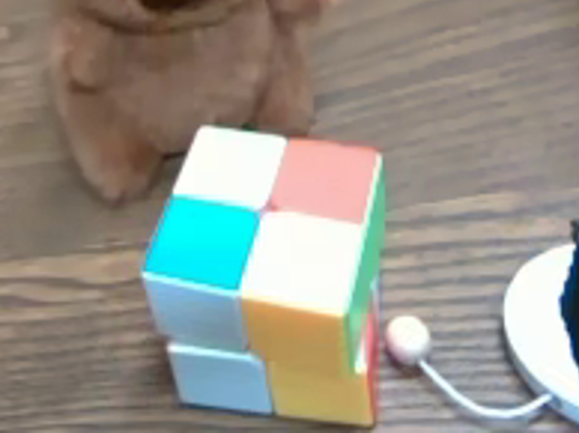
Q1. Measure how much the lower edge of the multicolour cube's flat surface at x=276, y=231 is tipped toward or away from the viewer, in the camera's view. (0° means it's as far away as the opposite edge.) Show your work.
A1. Normal (right, down, forward): (-0.07, -0.64, -0.77)
Result: 39 degrees toward the viewer

